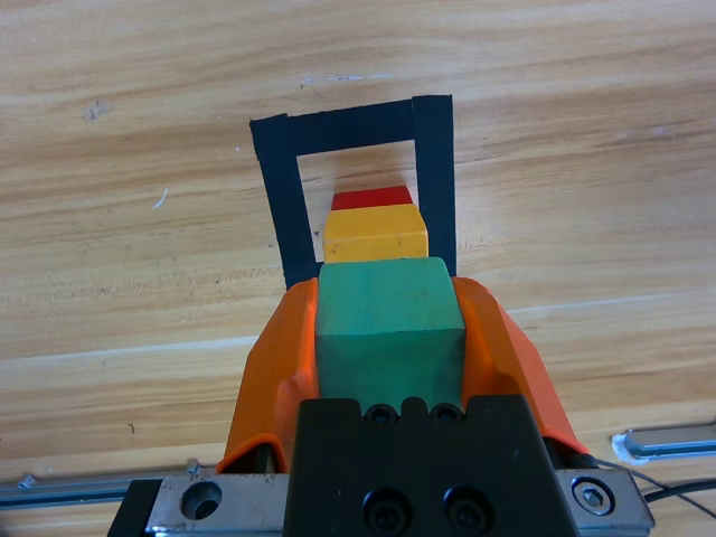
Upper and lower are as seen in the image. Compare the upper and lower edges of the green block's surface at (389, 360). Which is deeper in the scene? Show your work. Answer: Normal (right, down, forward): [-0.01, 0.45, -0.89]
Result: Lower.
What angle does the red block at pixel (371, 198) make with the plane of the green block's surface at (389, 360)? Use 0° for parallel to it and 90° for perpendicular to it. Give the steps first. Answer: Ends: left (330, 202); right (411, 193)
Axis, right to left (right, down, forward): [-0.99, 0.10, 0.08]
Other normal: [-0.01, 0.45, -0.89]
Result: 1°.
